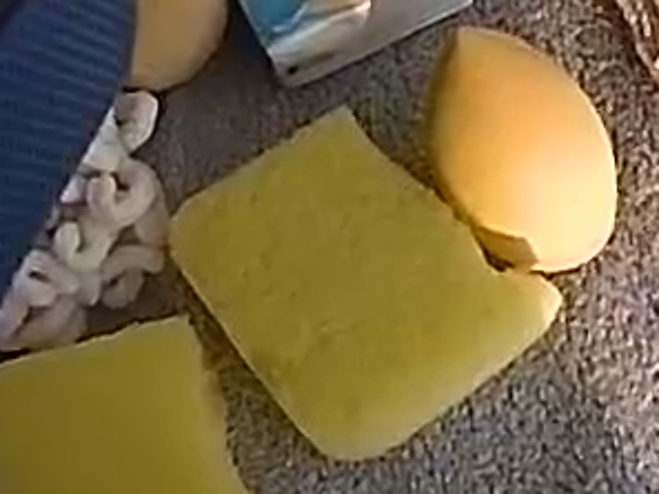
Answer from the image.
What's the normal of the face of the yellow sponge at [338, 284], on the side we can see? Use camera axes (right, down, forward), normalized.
(-0.16, -0.26, -0.95)
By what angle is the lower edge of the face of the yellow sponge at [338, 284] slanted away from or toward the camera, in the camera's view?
14 degrees toward
